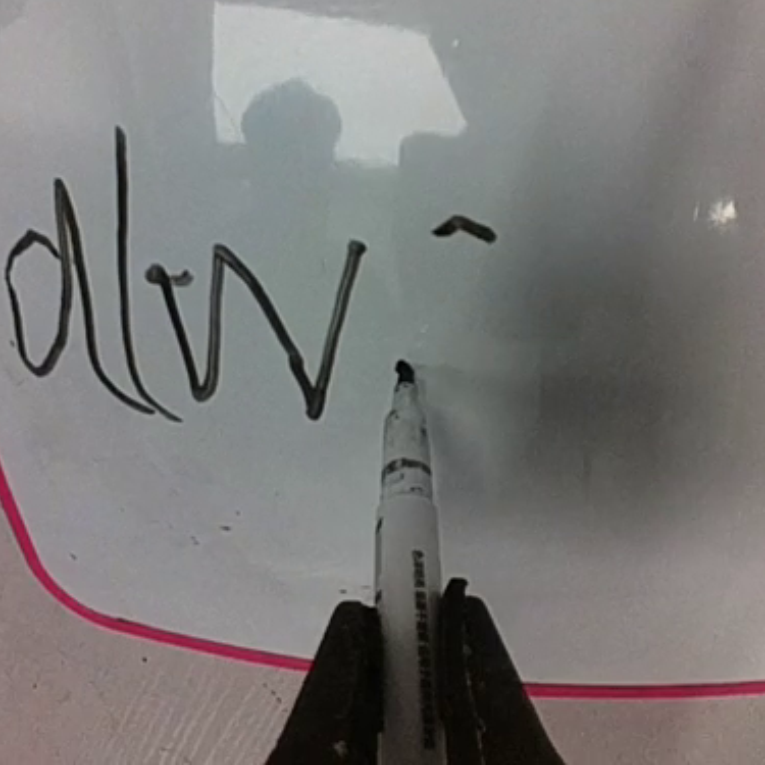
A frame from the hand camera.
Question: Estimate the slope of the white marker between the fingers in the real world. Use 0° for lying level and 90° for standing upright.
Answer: 31 deg

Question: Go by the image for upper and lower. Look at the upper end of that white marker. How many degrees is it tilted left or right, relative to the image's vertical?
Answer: Left by 1 deg

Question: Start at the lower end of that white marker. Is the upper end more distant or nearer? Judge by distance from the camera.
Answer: More distant

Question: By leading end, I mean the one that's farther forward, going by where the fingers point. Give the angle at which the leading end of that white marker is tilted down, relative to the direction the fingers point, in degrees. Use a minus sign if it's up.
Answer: -1

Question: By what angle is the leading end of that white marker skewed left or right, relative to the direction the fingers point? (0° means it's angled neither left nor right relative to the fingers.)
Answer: Left by 1 deg

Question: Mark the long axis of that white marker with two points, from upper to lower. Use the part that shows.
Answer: (403, 362) and (412, 764)

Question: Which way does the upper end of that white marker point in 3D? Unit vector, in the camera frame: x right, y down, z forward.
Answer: x=0.01, y=-0.59, z=0.81

